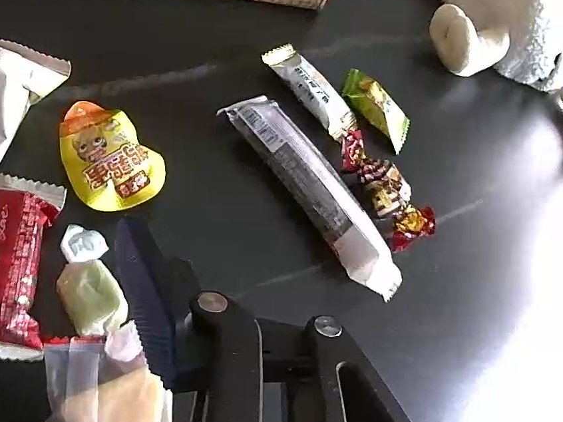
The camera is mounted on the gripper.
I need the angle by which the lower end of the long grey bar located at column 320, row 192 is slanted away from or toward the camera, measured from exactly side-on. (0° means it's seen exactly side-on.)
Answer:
Toward by 3°.
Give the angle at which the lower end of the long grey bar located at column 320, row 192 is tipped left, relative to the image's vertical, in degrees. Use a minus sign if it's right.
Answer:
-35
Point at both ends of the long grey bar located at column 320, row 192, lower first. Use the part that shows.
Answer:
column 388, row 300 and column 240, row 90
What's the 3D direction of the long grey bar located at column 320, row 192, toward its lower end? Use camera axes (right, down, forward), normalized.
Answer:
[0.60, 0.80, -0.08]
